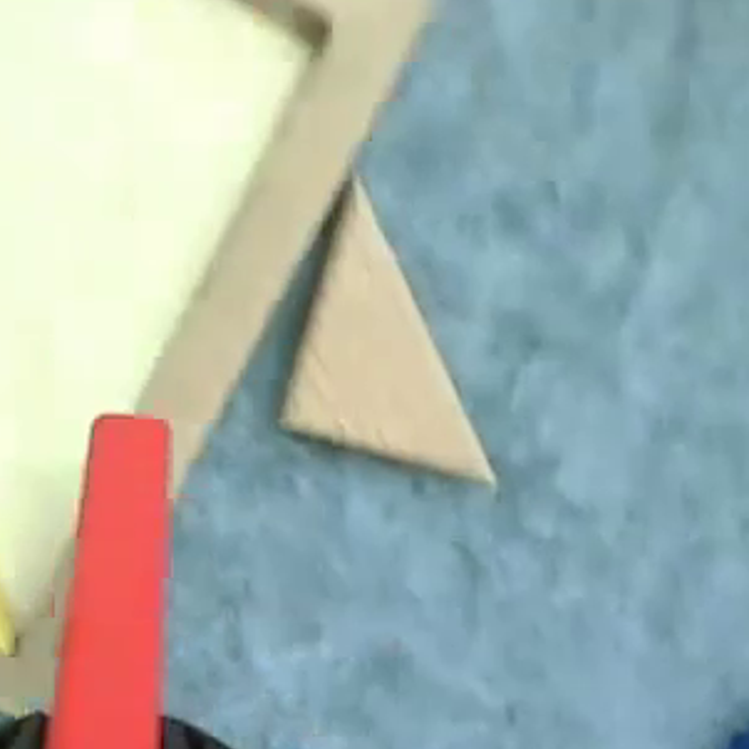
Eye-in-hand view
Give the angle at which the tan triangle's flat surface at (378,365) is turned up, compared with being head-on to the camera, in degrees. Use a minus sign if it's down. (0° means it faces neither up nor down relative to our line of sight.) -14
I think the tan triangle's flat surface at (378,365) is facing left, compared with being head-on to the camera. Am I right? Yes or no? no
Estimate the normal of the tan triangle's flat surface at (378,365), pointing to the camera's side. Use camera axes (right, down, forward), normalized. x=0.17, y=0.25, z=-0.95
